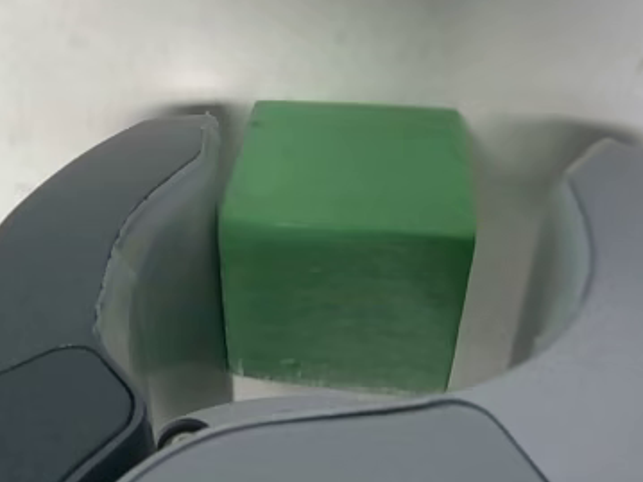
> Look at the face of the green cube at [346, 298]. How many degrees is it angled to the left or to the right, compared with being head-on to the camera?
1° left
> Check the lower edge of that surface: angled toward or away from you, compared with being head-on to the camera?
away
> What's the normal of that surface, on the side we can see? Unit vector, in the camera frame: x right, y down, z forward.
x=-0.04, y=0.58, z=-0.82
